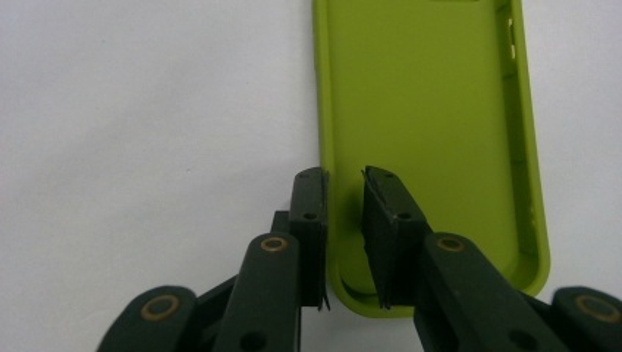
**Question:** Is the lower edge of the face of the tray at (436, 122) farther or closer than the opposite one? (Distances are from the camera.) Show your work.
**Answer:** Normal (right, down, forward): [0.06, -0.09, -0.99]
Result: Closer.

